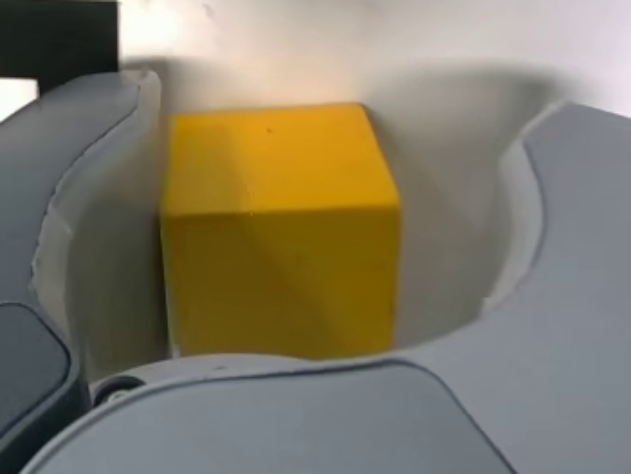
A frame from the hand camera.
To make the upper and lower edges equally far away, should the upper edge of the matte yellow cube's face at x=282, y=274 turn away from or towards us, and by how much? Turn it 37 degrees away from us.
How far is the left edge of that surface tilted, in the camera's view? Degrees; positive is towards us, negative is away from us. 7
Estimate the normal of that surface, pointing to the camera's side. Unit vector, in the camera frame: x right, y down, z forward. [0.14, 0.55, -0.82]
